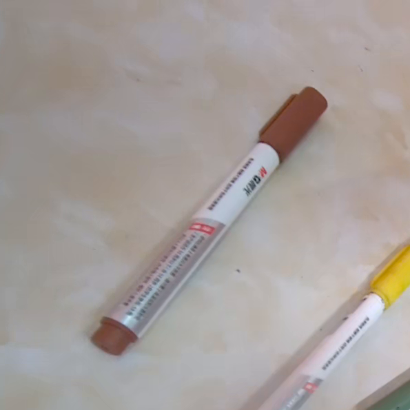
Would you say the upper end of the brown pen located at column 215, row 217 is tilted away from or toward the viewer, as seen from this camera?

away

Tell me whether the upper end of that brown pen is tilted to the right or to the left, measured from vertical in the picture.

right

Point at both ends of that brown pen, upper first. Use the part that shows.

column 318, row 91 and column 105, row 351

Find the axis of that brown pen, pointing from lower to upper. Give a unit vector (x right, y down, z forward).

x=0.55, y=-0.66, z=0.51

